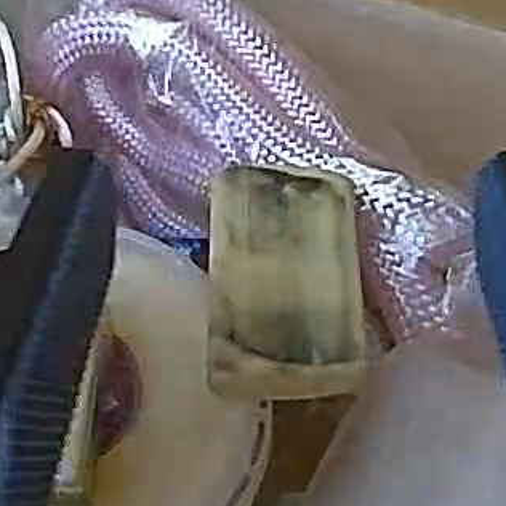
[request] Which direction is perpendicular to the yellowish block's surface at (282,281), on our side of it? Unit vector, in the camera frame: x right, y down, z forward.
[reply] [0.09, -0.51, -0.85]
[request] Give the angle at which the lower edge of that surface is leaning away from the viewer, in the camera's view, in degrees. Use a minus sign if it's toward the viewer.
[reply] -29
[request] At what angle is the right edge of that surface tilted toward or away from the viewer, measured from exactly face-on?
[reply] away from the viewer by 7°
